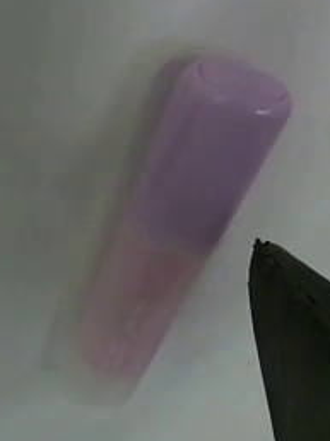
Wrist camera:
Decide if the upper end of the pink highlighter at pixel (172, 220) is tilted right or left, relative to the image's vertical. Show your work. Ends: upper (244, 62); lower (98, 381)
Result: Right
